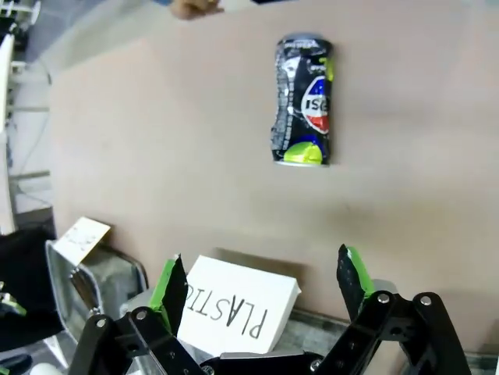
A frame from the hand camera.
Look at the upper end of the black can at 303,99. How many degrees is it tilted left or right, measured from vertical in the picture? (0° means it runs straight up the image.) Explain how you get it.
Ends: upper 304,34; lower 300,165
Result: right by 2°
